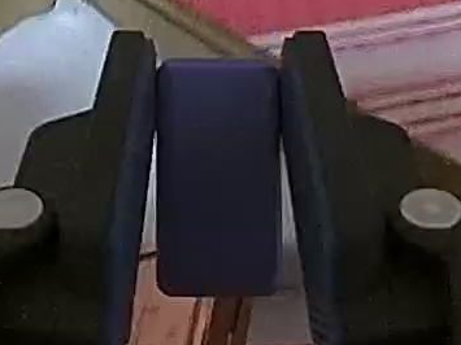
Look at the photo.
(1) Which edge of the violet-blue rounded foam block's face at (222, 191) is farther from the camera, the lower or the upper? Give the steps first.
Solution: Normal (right, down, forward): x=-0.04, y=0.36, z=-0.93
Result: lower
